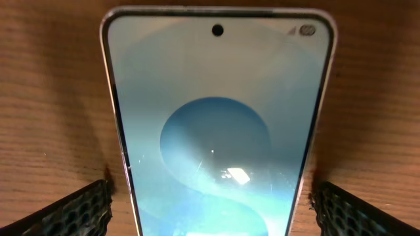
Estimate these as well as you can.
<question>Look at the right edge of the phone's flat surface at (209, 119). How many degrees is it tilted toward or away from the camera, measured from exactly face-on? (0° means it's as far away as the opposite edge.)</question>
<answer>0°</answer>
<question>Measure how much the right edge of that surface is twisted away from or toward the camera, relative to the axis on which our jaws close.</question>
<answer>0°</answer>
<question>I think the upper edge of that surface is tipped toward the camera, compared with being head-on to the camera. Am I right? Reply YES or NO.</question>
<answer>YES</answer>
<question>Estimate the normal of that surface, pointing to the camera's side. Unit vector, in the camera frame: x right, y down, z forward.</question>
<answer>x=0.00, y=0.38, z=-0.93</answer>
